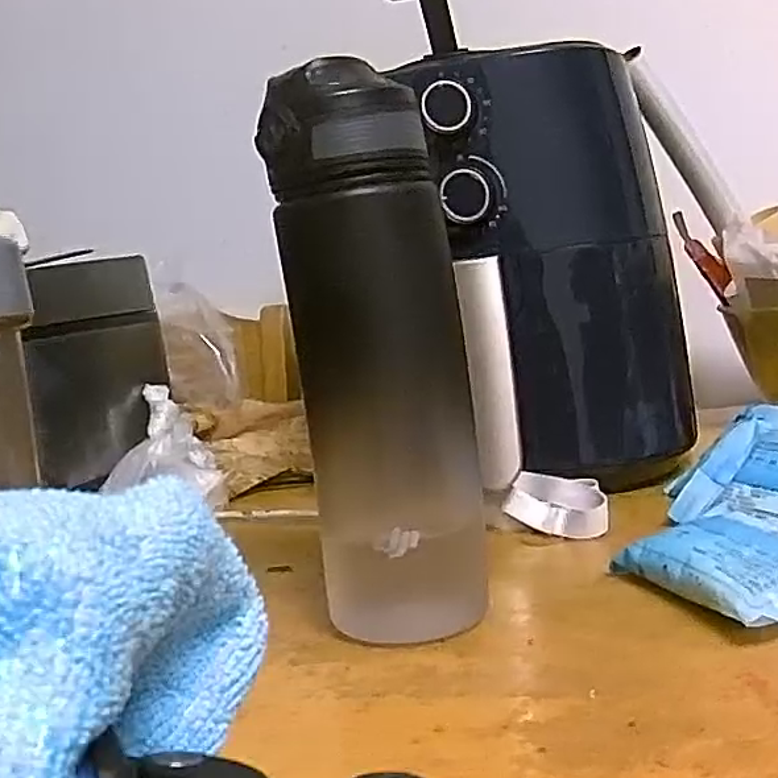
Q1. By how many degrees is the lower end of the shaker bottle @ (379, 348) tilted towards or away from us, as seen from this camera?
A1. Away from us by 5 degrees

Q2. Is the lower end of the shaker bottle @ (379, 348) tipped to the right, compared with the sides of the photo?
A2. Yep

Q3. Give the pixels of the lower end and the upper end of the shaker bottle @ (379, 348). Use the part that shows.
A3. (416, 642) and (318, 58)

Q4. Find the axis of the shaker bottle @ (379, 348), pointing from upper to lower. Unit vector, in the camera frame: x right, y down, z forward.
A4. (0.15, 0.98, 0.12)

